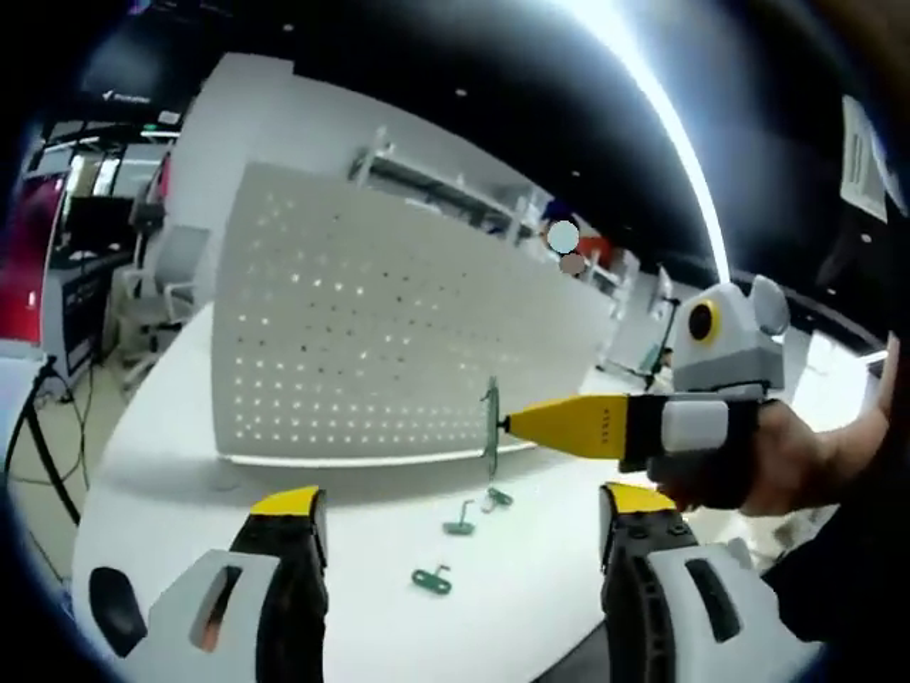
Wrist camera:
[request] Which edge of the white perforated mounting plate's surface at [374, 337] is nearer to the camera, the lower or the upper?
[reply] Upper.
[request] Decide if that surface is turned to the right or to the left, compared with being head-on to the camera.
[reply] Right.
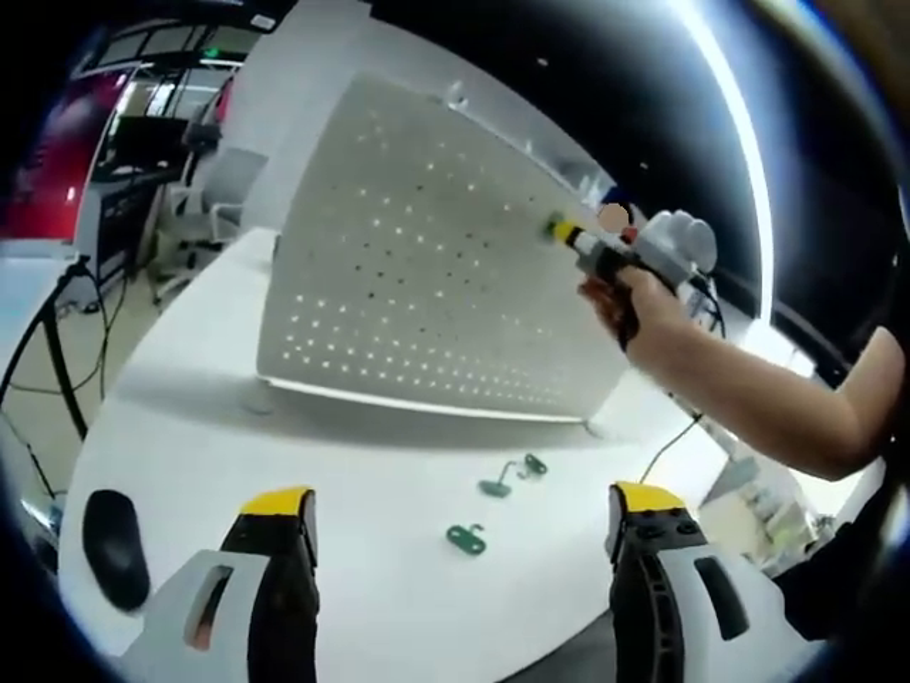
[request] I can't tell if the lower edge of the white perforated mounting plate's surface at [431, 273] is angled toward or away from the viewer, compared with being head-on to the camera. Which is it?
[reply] Away.
